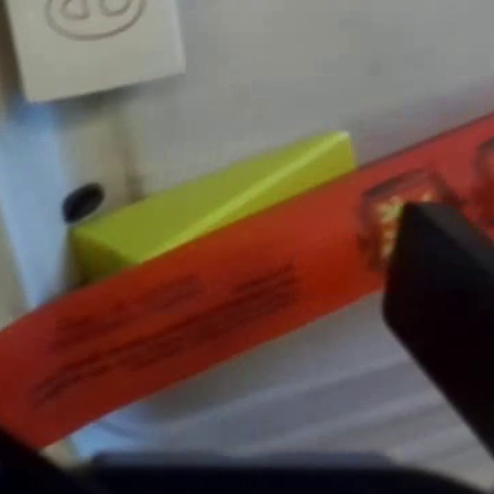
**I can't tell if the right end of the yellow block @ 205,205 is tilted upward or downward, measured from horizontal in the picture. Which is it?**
upward

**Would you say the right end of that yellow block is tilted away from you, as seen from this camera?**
yep

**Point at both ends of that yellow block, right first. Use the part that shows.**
354,144 and 65,261

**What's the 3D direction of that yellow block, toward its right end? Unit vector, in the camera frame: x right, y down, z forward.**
(0.88, -0.39, 0.28)

